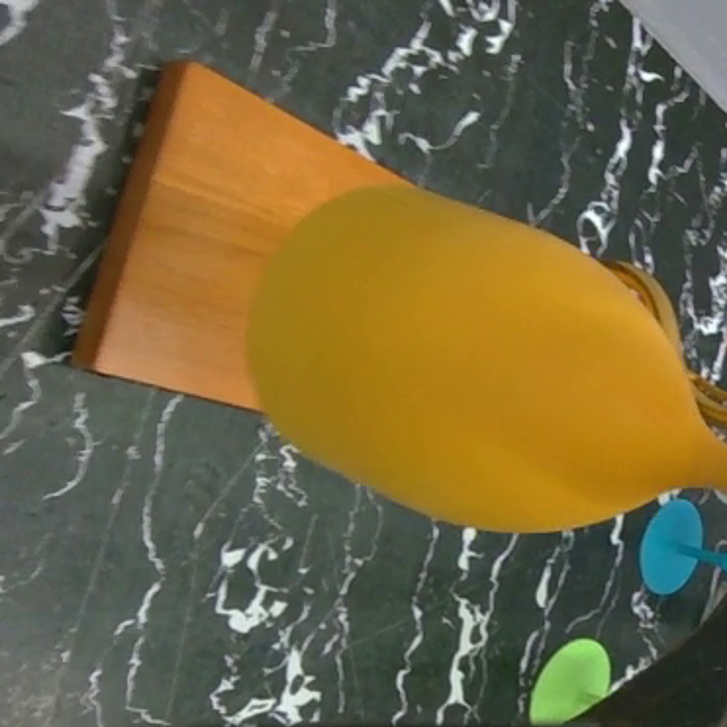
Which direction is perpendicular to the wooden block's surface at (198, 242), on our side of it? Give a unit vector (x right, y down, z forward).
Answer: x=0.55, y=0.08, z=-0.83
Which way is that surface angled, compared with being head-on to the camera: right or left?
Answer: Right
